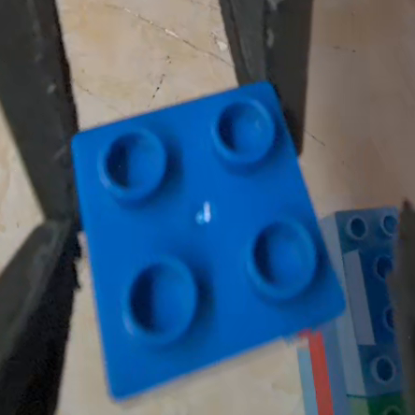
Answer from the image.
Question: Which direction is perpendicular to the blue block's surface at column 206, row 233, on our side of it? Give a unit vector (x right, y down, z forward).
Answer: (0.08, -0.18, -0.98)

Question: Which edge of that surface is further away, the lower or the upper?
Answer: upper

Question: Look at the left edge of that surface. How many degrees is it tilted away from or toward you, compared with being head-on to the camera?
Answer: 4 degrees toward

